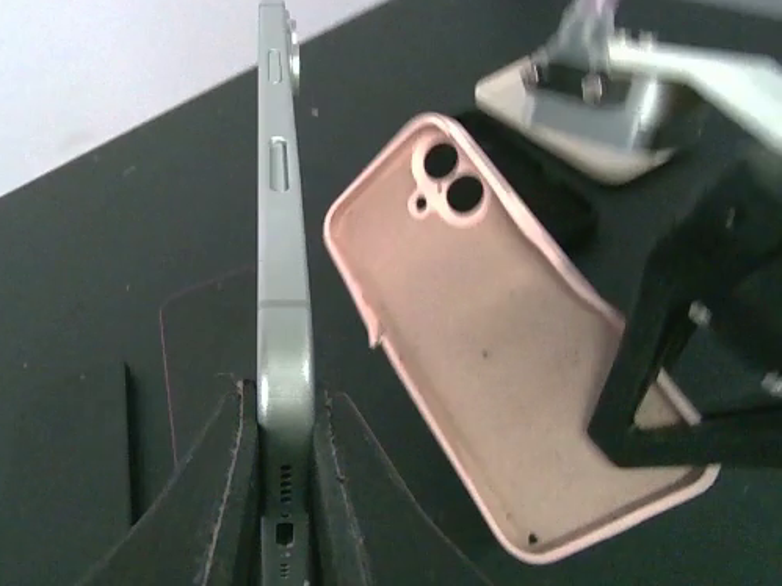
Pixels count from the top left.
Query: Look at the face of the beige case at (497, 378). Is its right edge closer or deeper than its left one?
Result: Closer.
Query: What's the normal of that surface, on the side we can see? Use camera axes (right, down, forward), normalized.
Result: (-0.61, -0.06, -0.79)
